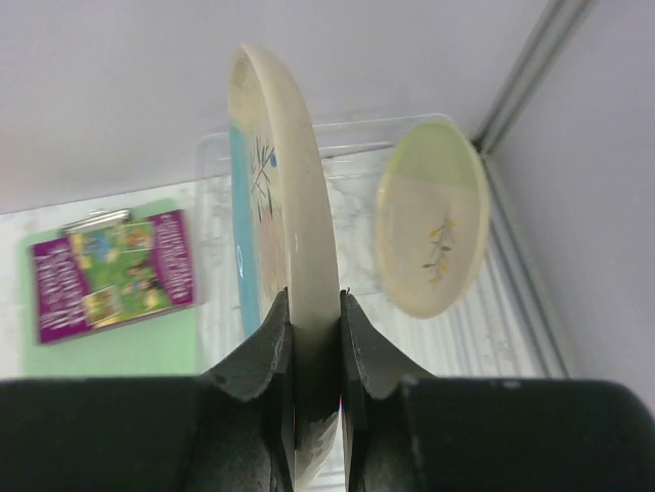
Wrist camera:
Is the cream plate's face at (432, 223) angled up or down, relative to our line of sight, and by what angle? up by 4 degrees
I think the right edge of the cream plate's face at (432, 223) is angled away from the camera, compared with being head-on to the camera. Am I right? no
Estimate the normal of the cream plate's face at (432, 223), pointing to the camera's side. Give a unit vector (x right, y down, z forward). x=-0.94, y=-0.02, z=-0.35
